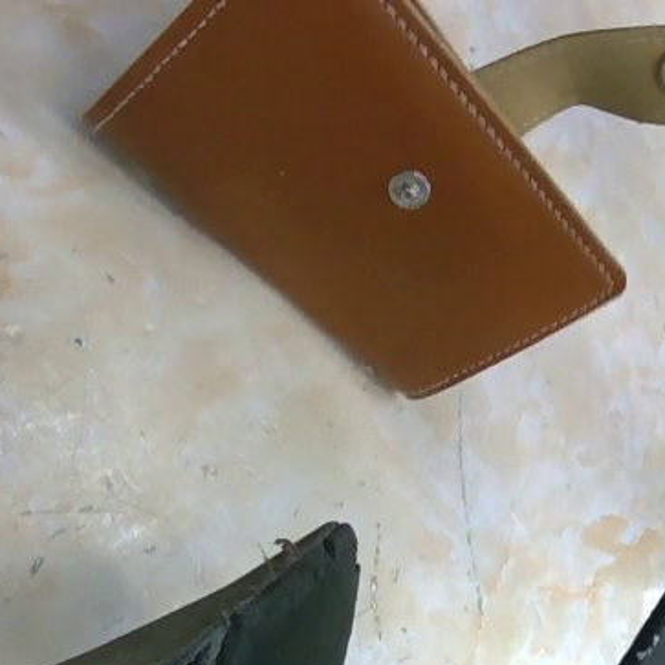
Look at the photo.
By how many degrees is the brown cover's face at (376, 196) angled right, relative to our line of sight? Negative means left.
-15
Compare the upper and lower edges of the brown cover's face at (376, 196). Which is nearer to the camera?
the upper edge
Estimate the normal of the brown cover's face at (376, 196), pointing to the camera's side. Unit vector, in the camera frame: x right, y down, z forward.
[-0.25, 0.66, -0.71]
